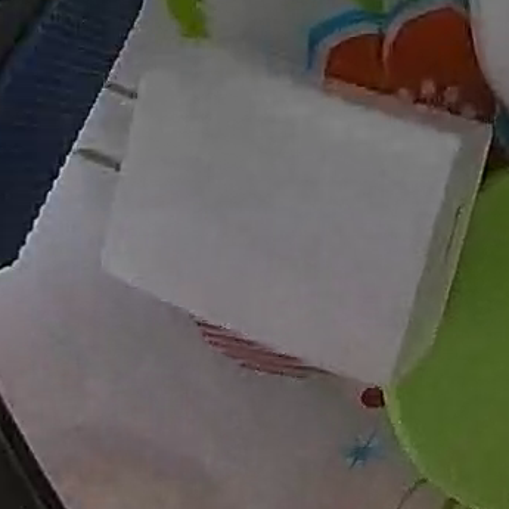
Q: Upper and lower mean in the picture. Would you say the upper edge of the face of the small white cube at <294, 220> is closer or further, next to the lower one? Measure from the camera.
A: closer
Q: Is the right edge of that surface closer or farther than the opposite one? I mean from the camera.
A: closer
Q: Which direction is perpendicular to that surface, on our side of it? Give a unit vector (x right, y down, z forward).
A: [-0.37, 0.25, -0.90]
